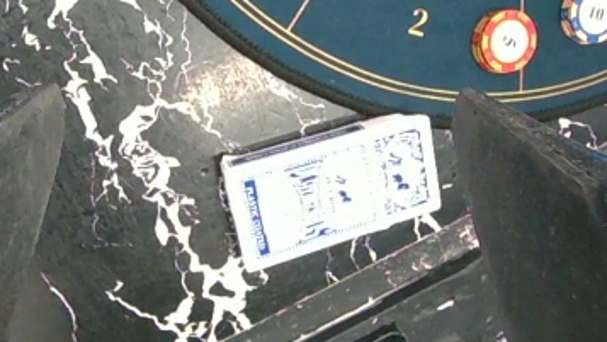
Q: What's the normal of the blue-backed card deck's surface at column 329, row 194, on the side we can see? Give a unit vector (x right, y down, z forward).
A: [0.30, 0.33, -0.89]
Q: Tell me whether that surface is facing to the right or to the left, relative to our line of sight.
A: right
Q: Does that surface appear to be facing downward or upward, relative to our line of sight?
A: down
